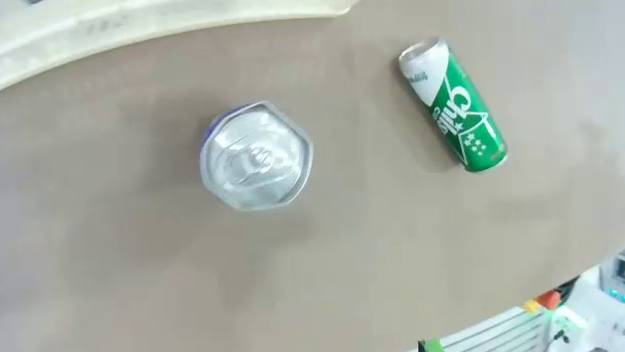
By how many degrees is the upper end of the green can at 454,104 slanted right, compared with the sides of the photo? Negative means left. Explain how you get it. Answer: Ends: upper 413,43; lower 491,168
Result: -32
